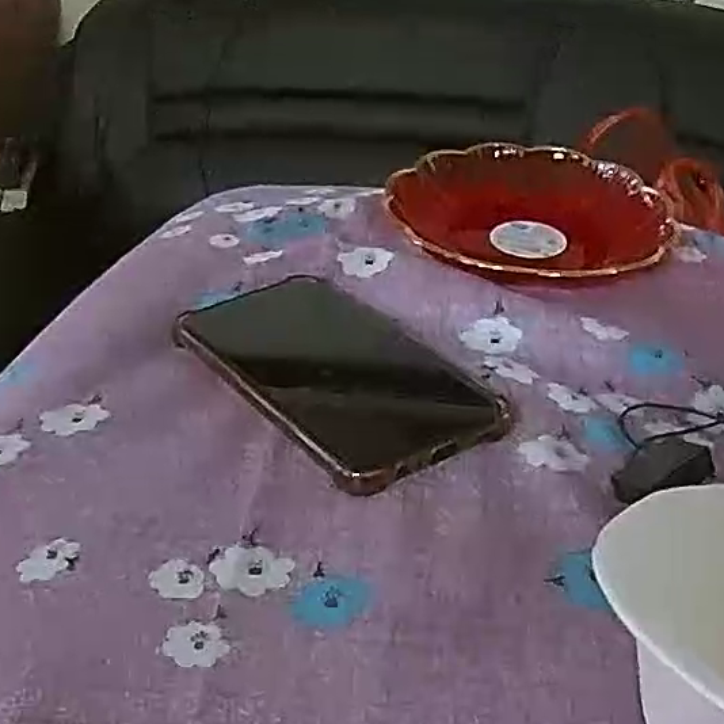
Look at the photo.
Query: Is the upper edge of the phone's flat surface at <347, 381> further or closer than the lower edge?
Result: Further.
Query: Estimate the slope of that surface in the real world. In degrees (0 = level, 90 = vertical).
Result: 1 deg.
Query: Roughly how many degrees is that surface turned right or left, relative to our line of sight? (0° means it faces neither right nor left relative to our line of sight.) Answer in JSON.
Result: {"direction": "none", "degrees": 0}
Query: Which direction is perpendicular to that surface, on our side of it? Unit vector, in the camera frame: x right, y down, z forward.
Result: x=0.01, y=-0.85, z=-0.53
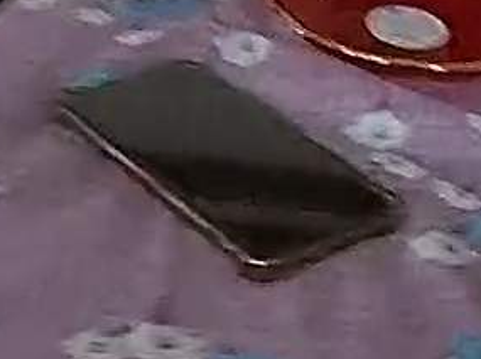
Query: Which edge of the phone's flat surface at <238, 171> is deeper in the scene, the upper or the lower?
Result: Upper.
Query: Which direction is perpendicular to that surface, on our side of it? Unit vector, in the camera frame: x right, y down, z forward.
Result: x=0.07, y=-0.83, z=-0.55
